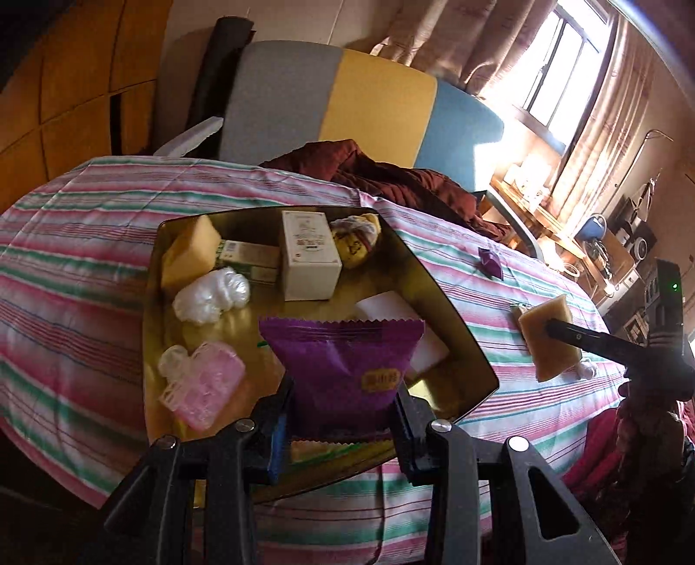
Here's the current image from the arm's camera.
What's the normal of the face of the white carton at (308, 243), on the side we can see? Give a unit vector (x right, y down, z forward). (0.25, -0.68, -0.69)
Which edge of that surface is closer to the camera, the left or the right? left
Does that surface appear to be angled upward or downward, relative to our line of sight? up
